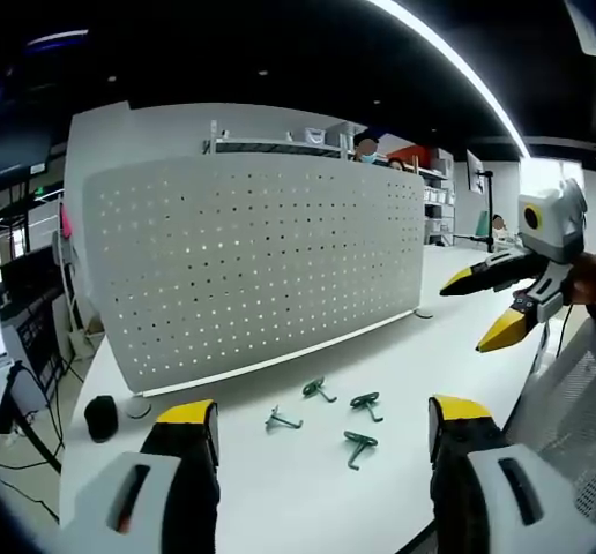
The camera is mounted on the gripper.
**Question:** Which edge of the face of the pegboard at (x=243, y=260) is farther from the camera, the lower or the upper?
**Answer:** the lower edge

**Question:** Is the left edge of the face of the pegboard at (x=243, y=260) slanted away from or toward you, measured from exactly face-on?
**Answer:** toward me

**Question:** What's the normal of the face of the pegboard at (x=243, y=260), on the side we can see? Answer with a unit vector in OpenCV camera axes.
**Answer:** [0.45, 0.20, -0.87]

